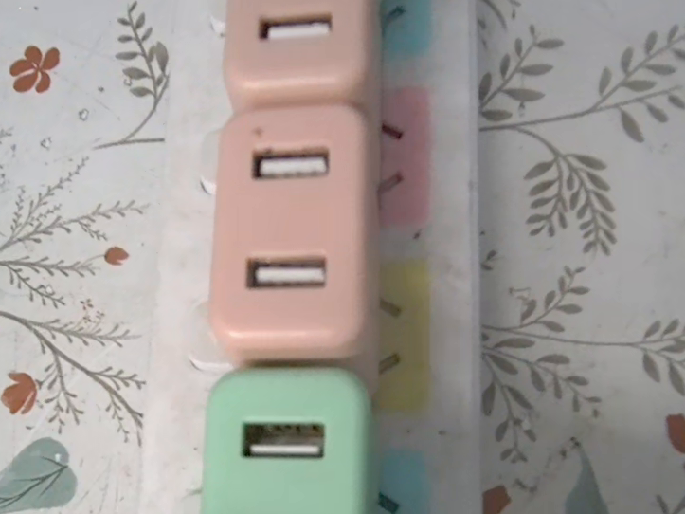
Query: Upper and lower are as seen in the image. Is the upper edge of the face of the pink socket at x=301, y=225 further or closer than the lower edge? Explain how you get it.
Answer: Normal (right, down, forward): [-0.08, -0.46, -0.88]
Result: Further
